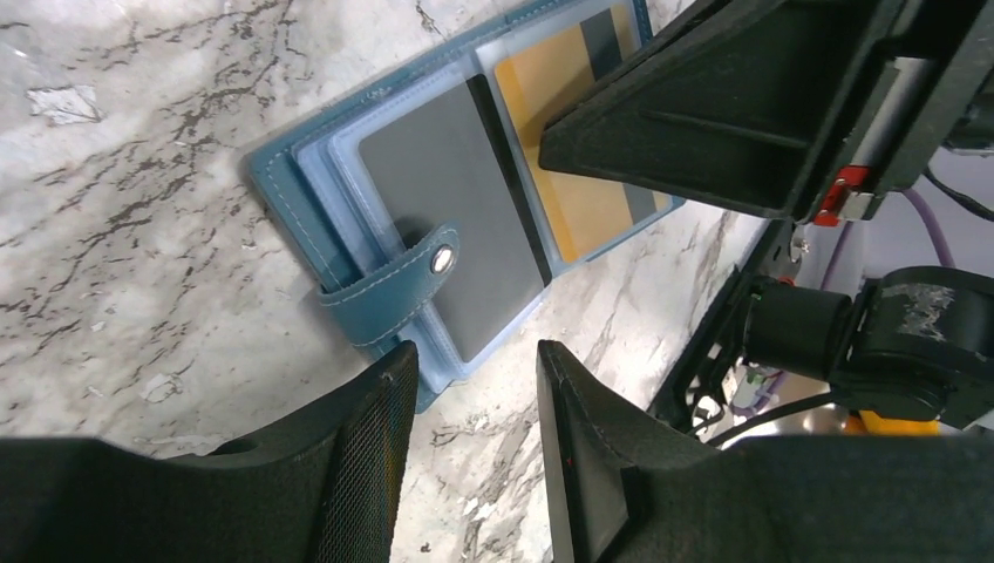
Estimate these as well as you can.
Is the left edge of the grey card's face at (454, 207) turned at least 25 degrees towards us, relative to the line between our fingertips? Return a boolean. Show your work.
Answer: Normal (right, down, forward): x=0.65, y=0.19, z=-0.74
Line between the fingertips: x=1.00, y=0.00, z=0.00
Result: True
